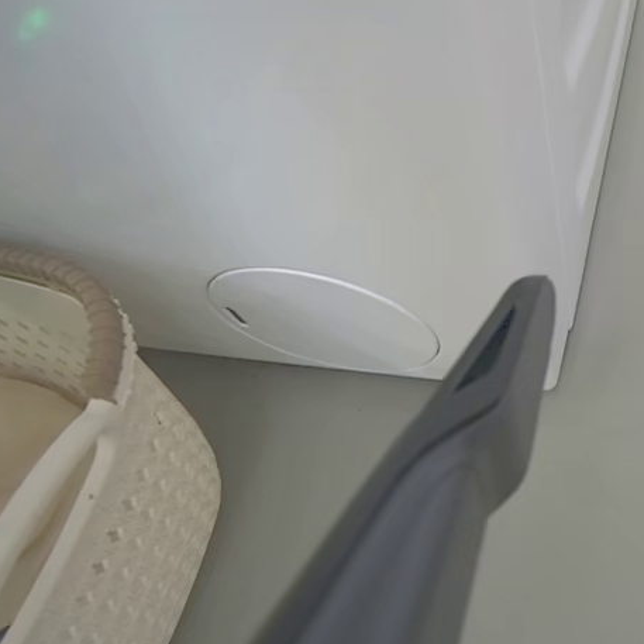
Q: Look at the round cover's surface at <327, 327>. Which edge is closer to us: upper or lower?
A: Upper.
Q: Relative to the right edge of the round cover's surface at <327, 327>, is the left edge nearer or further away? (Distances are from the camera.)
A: Further away.
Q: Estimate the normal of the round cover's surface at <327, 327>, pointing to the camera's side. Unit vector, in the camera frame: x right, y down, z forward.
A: [-0.31, 0.87, -0.39]
